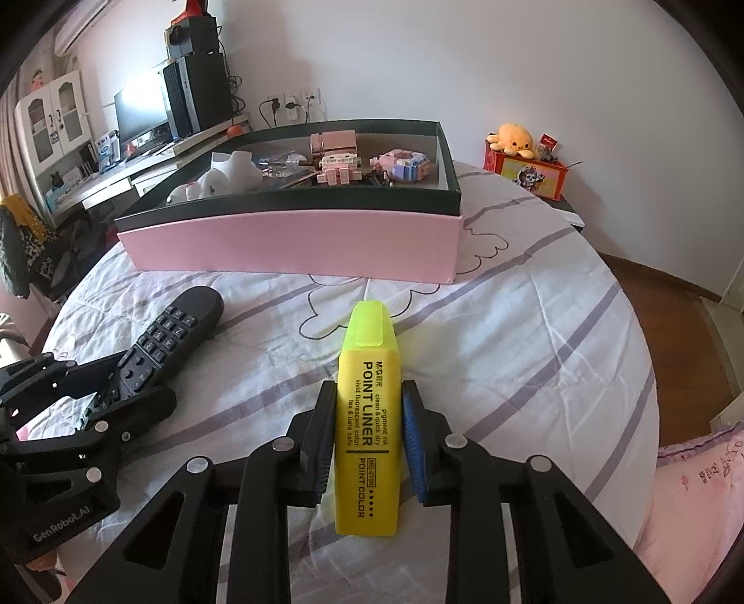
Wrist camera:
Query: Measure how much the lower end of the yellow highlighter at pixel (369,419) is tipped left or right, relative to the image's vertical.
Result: 1 degree left.
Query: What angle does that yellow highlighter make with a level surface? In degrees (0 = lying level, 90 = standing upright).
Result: 9 degrees.
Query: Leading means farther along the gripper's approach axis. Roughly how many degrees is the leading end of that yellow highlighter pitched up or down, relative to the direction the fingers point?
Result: 43 degrees up.
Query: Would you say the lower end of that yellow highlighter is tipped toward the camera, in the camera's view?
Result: Yep.
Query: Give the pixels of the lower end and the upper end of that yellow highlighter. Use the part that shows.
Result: (366,535) and (372,300)
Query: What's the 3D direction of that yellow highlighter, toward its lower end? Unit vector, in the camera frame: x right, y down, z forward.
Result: (-0.02, 0.81, -0.58)
